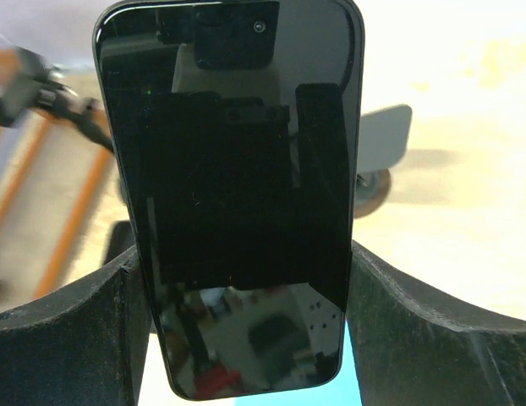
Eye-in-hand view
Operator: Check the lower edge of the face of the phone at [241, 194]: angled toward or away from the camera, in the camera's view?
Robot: away from the camera
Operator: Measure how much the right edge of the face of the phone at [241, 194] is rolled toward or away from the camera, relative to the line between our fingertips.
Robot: 5° away from the camera
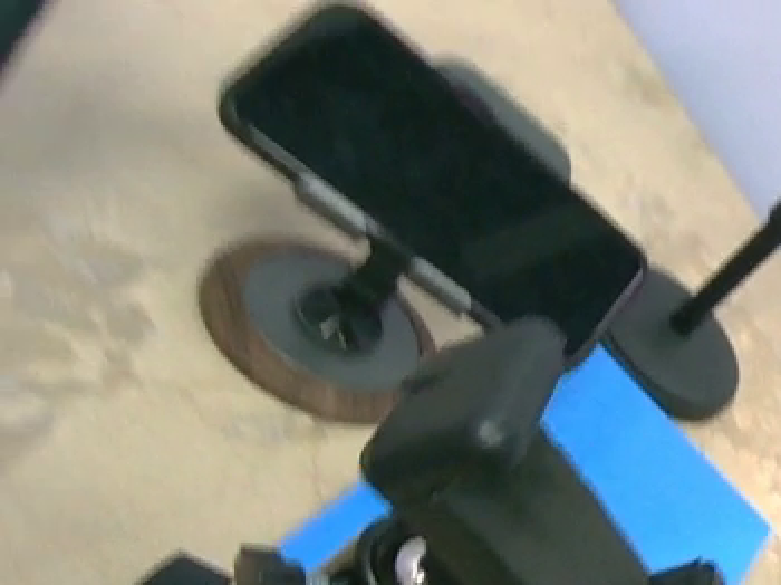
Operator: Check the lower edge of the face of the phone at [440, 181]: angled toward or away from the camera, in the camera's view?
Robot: toward the camera
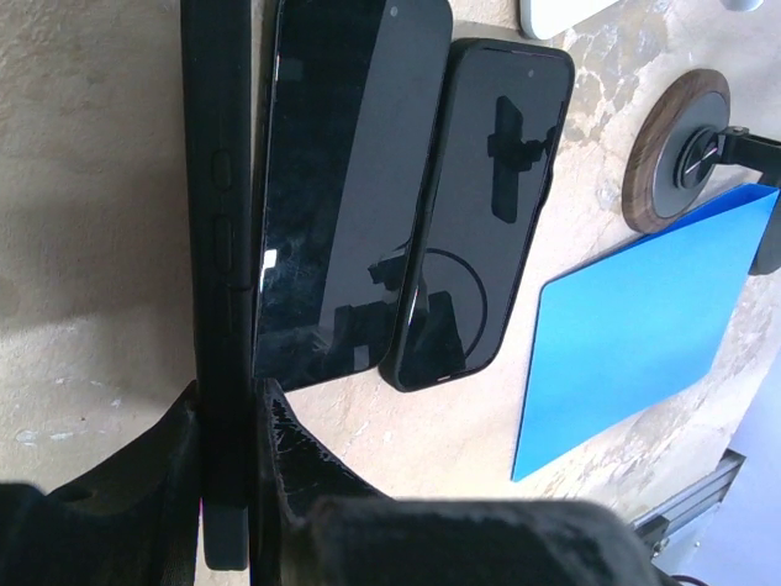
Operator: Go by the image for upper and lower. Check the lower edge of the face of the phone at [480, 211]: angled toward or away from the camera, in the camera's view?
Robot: away from the camera
